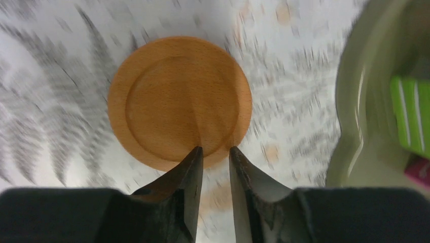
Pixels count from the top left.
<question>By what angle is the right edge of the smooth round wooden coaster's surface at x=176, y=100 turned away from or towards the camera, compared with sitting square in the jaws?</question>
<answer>9° away</answer>
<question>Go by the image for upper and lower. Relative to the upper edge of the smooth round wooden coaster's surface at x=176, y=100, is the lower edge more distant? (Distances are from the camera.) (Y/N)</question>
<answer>Y</answer>
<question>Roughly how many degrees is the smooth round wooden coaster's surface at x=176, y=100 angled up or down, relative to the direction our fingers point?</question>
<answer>28° up</answer>
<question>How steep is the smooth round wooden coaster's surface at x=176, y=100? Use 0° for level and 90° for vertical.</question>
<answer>3°</answer>
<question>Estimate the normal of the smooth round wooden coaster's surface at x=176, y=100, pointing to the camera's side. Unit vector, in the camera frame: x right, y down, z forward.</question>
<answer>x=0.14, y=0.36, z=-0.92</answer>
